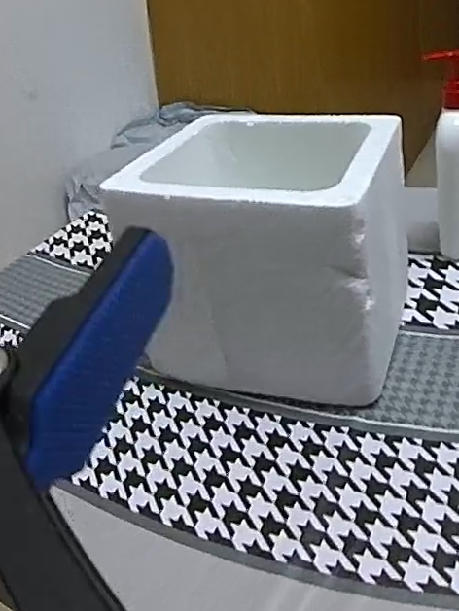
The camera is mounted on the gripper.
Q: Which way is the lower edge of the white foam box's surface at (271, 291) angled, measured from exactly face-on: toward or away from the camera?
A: away
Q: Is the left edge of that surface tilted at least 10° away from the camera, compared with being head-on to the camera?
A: yes
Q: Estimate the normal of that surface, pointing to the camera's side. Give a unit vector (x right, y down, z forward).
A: (-0.37, 0.56, -0.74)
